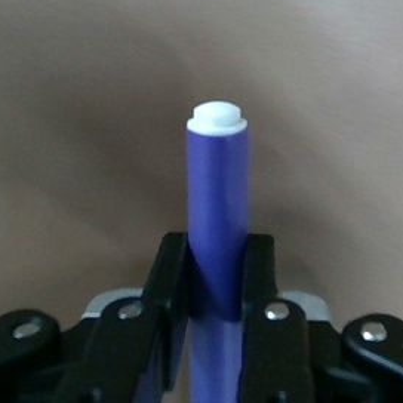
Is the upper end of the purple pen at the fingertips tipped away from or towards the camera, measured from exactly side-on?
towards

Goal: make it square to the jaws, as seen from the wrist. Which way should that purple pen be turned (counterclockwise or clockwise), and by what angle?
turn it 2° counterclockwise

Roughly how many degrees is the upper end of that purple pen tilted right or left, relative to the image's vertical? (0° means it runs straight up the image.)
0°

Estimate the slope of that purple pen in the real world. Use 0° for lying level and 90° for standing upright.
4°

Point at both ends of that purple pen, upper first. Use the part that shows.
<218, 101> and <215, 402>

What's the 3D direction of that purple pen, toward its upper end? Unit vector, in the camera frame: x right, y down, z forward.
x=-0.01, y=-0.90, z=-0.45

